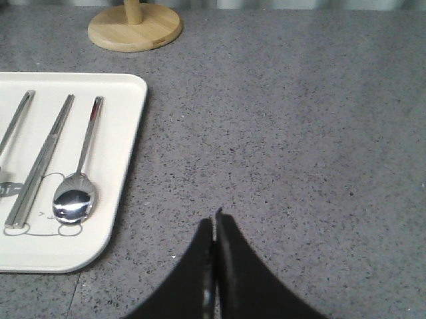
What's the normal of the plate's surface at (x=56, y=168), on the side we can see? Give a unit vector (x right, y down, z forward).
[-0.01, -0.66, -0.75]
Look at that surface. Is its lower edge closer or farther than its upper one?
closer
